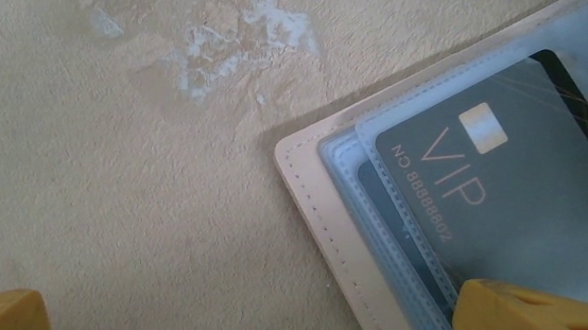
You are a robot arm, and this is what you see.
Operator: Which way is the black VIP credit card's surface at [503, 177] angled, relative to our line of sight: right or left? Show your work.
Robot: Normal (right, down, forward): x=0.09, y=-0.18, z=-0.98
Result: Right
